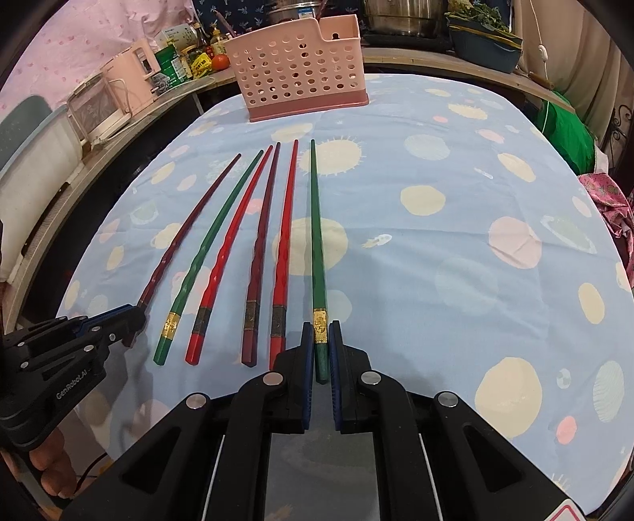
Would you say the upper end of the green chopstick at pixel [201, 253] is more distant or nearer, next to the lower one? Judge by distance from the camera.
More distant
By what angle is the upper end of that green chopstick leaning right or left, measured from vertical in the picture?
26 degrees right
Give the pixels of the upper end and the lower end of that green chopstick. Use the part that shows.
[262, 150] and [158, 364]
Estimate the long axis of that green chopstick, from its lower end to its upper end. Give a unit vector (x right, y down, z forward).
(0.21, -0.83, 0.52)
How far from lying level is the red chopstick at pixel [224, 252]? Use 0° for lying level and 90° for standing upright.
0 degrees
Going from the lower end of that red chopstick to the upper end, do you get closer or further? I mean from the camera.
Further
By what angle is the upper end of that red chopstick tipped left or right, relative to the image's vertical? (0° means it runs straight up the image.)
20 degrees right
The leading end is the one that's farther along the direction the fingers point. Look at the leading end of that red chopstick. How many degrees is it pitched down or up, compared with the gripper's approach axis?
44 degrees up
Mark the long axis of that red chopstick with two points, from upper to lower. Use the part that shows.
[271, 145] and [191, 364]
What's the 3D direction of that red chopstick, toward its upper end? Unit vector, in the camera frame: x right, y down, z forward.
(0.11, -0.83, 0.55)
